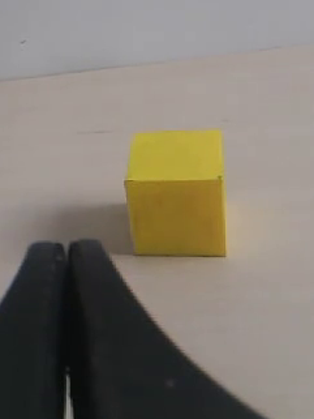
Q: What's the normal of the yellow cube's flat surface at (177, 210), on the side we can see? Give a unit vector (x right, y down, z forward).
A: [-0.06, 0.61, -0.79]
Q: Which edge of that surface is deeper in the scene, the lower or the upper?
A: lower
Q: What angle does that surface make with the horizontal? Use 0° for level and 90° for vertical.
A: 89°
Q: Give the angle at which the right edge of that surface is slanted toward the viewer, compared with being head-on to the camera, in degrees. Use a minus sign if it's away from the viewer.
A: 3
